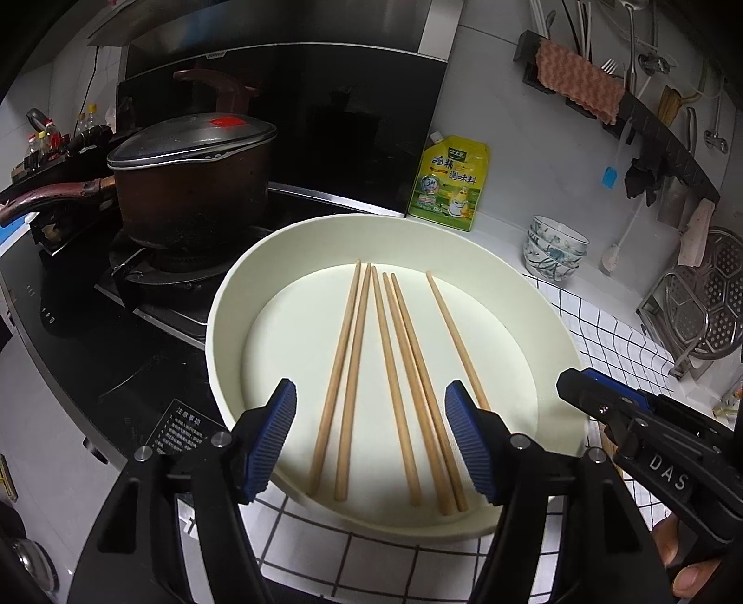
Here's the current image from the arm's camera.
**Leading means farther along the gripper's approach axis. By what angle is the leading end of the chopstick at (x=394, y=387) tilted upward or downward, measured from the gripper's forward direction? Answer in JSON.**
{"direction": "up", "degrees": 30}

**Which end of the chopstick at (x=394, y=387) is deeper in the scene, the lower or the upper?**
the upper end

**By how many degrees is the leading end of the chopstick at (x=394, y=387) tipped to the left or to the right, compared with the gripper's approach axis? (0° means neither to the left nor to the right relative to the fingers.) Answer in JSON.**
{"direction": "left", "degrees": 7}

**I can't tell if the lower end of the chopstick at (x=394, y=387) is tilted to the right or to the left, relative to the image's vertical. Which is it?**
right

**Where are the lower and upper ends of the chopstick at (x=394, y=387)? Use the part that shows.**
(x=416, y=506) and (x=371, y=266)

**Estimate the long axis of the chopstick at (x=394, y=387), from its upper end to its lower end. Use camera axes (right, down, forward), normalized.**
x=0.12, y=0.69, z=-0.72

